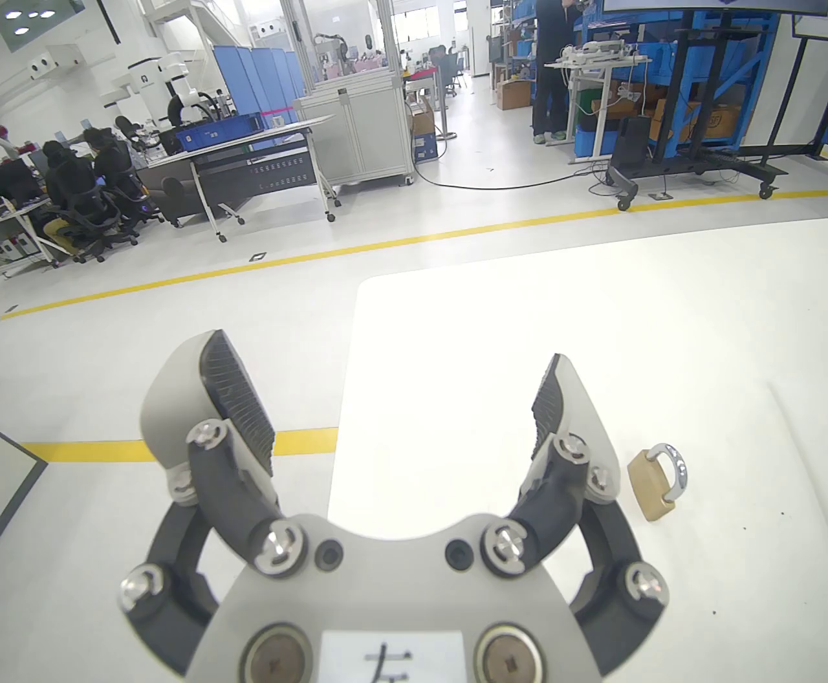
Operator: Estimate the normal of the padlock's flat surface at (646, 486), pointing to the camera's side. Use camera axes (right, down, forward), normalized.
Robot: [-1.00, -0.02, -0.03]
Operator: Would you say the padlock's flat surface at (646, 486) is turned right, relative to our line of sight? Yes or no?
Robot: No.
